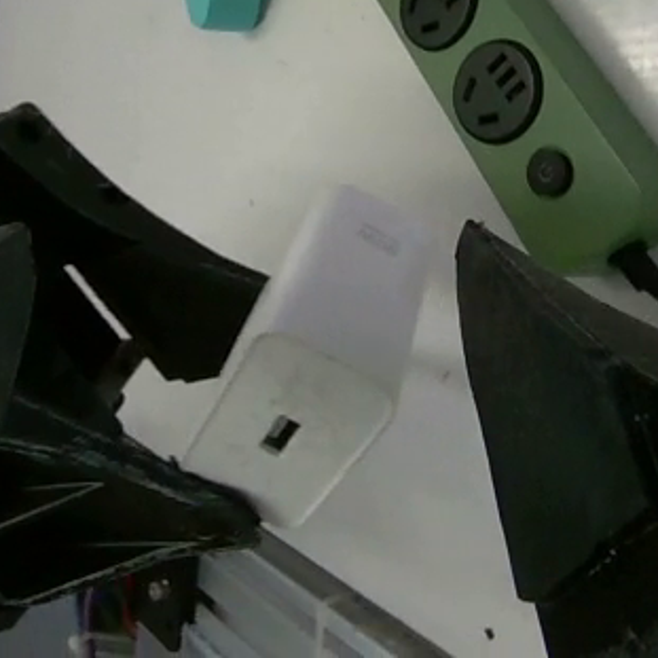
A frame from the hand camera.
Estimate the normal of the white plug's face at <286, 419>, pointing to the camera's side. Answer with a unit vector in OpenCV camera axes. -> (-0.15, 0.60, -0.79)
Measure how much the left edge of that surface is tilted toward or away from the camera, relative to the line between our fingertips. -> away from the camera by 11 deg
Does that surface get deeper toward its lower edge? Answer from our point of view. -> yes
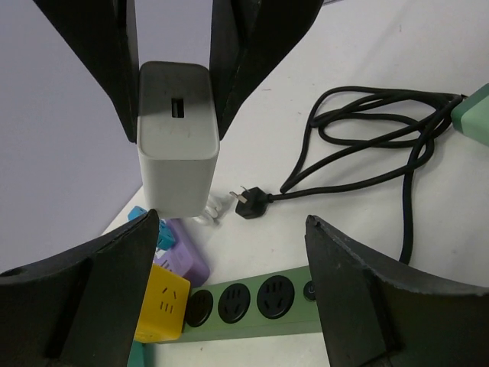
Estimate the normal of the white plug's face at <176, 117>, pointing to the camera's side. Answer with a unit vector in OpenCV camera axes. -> (0.22, -0.48, -0.85)
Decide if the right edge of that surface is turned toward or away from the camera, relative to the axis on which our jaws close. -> away from the camera
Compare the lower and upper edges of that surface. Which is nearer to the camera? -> the lower edge
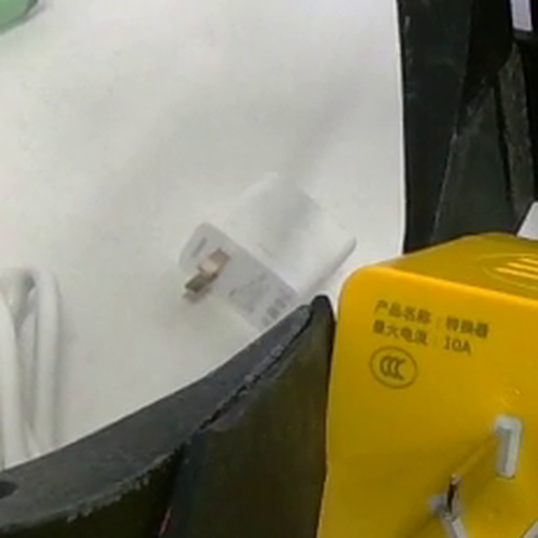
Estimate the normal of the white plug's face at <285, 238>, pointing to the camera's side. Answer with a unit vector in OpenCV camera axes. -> (0.42, -0.58, -0.69)
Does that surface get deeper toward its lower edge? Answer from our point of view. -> no
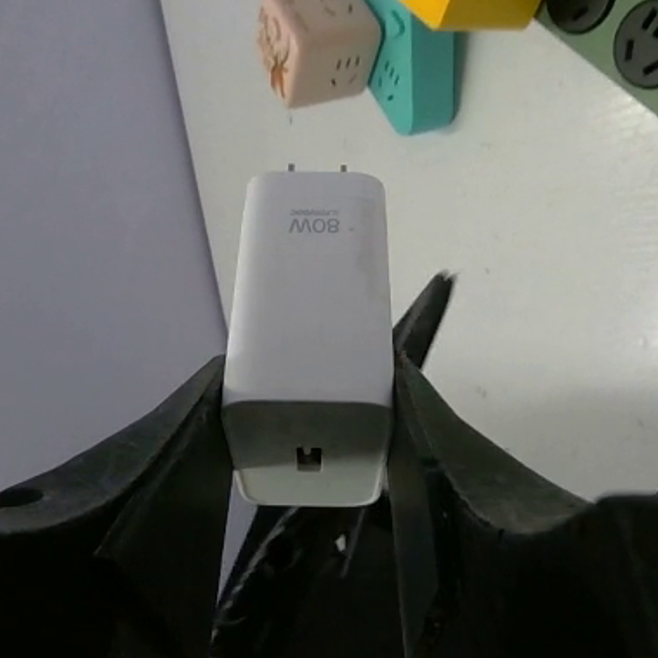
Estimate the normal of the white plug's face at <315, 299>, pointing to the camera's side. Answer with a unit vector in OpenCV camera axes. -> (-0.01, -0.59, -0.81)
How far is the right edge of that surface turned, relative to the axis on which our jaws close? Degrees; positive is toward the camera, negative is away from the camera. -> -1
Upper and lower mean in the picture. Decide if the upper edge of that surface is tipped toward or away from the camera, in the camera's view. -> away from the camera
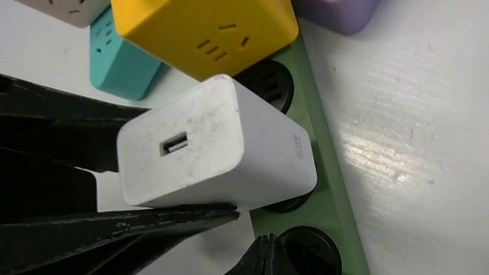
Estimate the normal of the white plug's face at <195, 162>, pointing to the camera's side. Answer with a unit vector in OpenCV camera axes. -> (-0.52, -0.23, -0.82)
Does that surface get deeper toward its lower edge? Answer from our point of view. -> no
